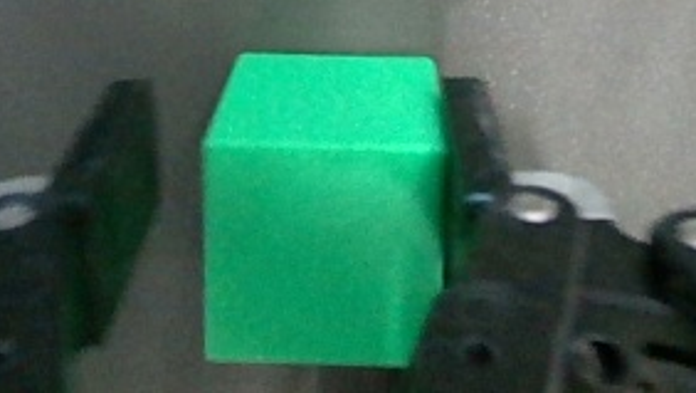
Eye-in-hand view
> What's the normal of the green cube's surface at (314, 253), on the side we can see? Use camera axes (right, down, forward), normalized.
x=-0.01, y=0.43, z=-0.90
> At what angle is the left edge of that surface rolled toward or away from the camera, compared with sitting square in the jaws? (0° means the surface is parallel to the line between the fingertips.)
0 degrees.
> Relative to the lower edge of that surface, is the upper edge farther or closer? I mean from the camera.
Closer.
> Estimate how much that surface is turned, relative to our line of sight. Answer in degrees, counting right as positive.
-3
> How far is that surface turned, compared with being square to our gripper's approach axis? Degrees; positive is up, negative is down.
1
